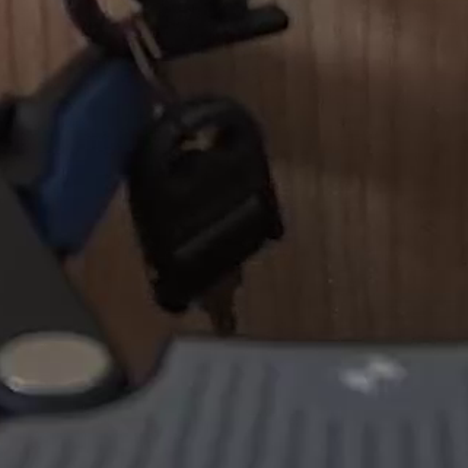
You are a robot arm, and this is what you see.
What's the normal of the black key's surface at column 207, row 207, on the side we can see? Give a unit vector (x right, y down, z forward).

(0.60, 0.29, -0.75)

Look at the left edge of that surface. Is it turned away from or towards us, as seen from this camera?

towards

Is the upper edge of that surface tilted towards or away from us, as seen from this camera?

towards

